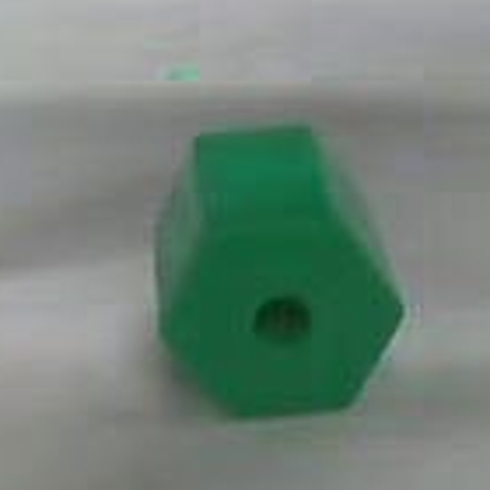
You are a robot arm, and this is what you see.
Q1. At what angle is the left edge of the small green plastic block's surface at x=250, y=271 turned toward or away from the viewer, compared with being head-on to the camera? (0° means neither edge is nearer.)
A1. 1° toward.

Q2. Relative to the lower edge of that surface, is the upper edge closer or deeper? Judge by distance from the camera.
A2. Closer.

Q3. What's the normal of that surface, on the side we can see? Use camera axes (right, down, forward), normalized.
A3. x=0.01, y=0.41, z=-0.91

